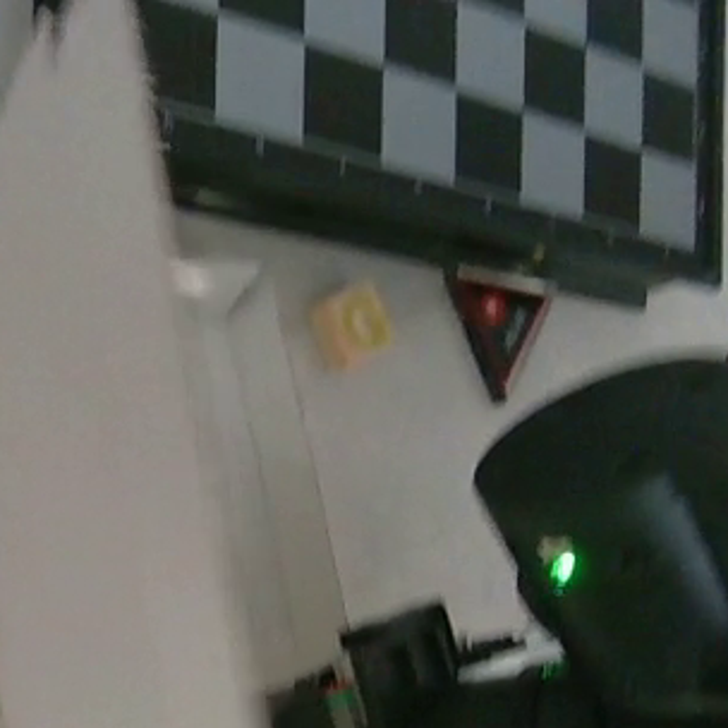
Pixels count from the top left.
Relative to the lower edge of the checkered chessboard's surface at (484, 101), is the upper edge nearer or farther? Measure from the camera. farther
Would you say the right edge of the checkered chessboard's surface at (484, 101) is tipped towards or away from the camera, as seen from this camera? away
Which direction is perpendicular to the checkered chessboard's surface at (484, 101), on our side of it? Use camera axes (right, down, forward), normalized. x=0.65, y=-0.18, z=-0.73
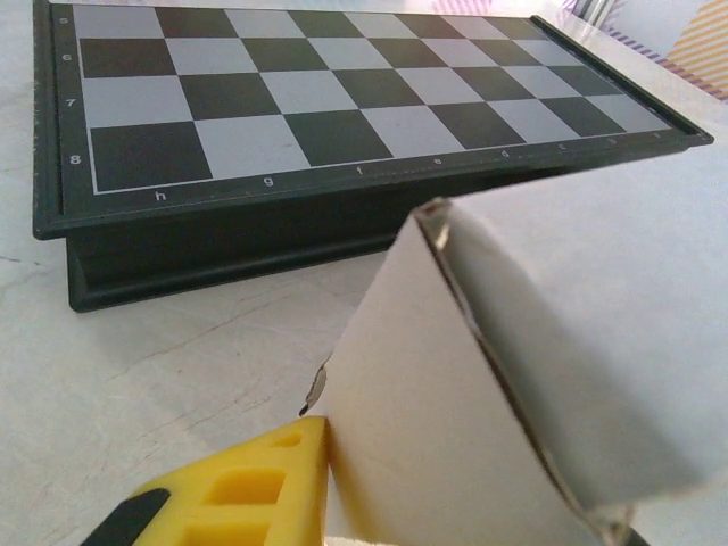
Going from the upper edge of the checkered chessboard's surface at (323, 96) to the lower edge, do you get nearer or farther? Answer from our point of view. nearer
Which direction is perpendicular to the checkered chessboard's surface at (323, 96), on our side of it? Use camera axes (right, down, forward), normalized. x=0.19, y=-0.64, z=-0.74
